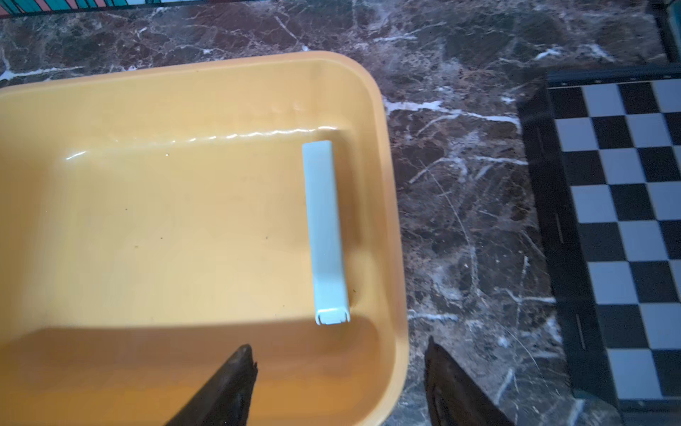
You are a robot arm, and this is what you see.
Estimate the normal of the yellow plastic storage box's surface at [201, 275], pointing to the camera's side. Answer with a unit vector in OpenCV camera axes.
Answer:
[-0.04, -0.24, -0.97]
